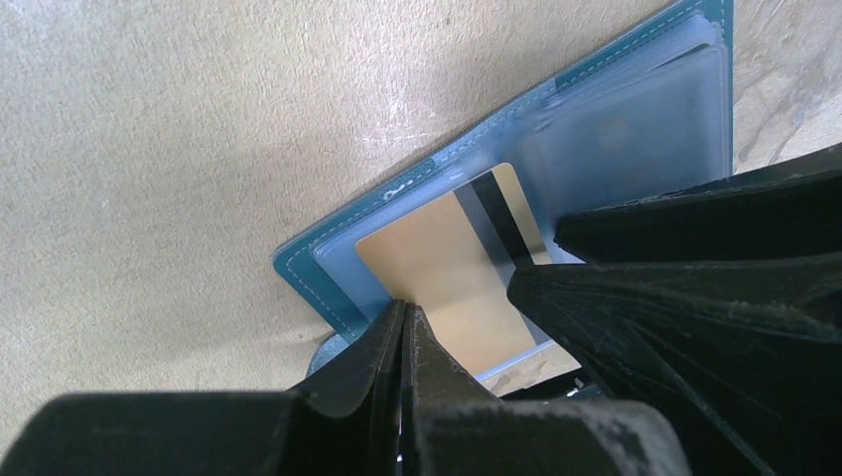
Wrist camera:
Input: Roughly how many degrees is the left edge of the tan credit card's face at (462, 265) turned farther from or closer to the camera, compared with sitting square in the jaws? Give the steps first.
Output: Normal (right, down, forward): [0.21, 0.53, -0.82]
Line between the fingertips: [1.00, 0.01, 0.00]
Result: closer by 12 degrees
